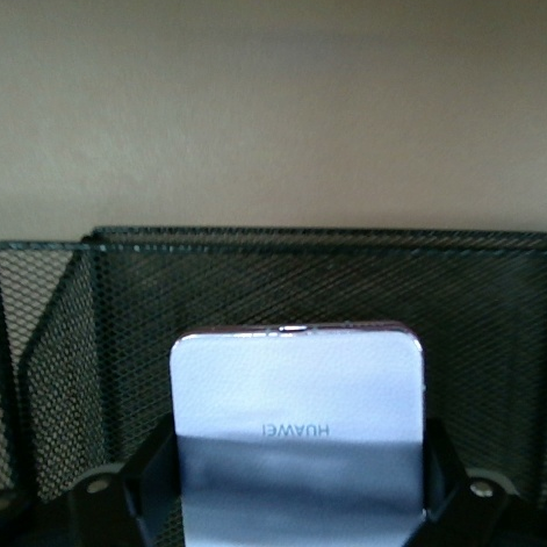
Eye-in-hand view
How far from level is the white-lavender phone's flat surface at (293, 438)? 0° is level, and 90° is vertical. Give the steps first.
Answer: Normal (right, down, forward): (-0.16, 0.05, -0.99)
Up: (-0.11, 0.15, -0.98)
Result: 6°
